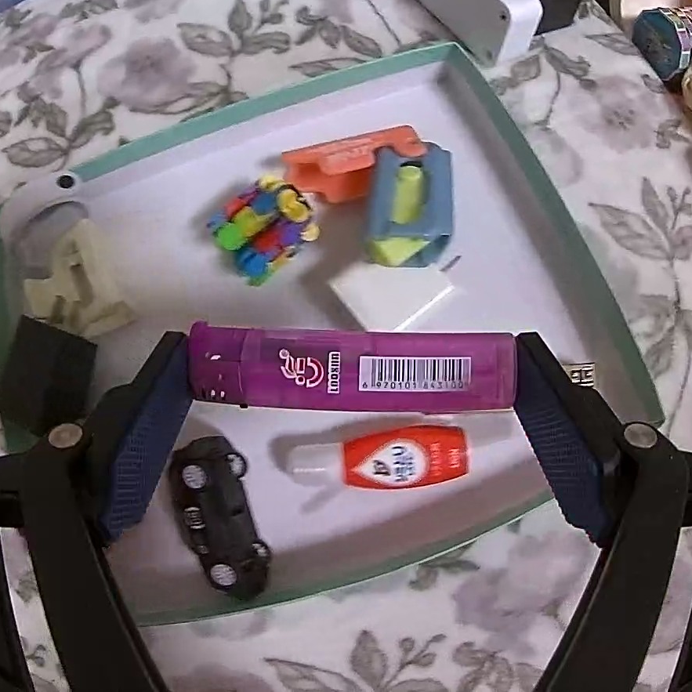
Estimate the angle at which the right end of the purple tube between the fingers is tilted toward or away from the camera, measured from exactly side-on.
1 degree away

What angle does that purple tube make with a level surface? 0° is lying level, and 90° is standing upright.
2 degrees

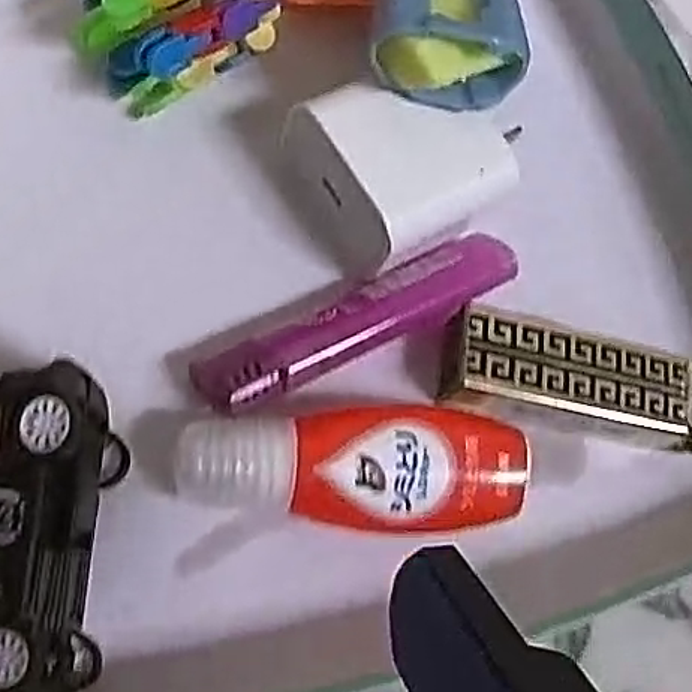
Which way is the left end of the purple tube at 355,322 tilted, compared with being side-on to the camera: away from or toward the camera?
Toward

